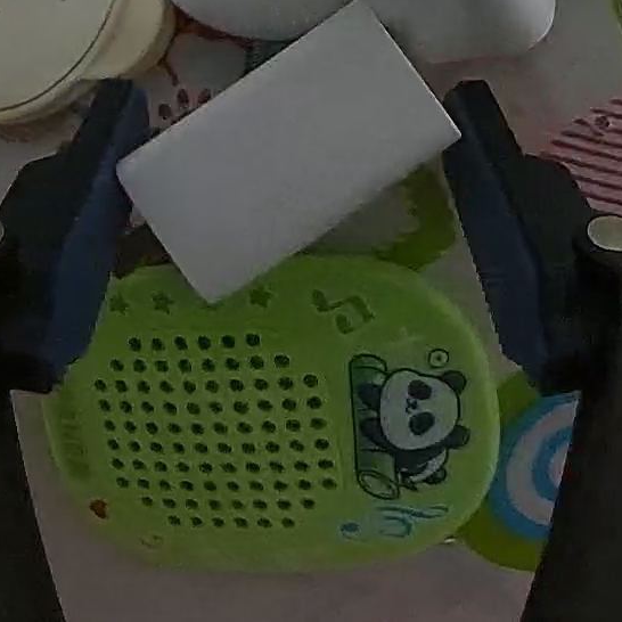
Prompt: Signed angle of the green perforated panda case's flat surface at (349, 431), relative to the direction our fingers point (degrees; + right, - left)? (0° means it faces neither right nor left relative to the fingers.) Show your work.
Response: Normal (right, down, forward): x=-0.13, y=0.26, z=-0.96
Fingers: x=-0.02, y=-0.73, z=0.68
Result: -11

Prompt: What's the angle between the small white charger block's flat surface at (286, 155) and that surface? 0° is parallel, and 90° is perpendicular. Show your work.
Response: Normal (right, down, forward): x=-0.02, y=0.30, z=-0.95
Other normal: x=-0.13, y=0.26, z=-0.96
Result: 7°

